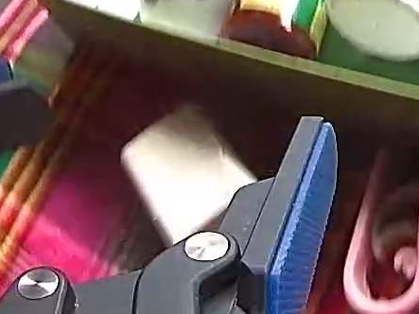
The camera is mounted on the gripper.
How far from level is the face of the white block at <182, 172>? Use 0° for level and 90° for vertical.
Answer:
1°
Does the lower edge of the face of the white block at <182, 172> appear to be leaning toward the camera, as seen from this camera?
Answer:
yes
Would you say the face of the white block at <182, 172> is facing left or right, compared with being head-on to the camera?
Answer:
left
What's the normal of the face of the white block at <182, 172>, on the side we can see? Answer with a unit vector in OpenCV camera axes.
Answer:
[-0.42, -0.46, -0.78]
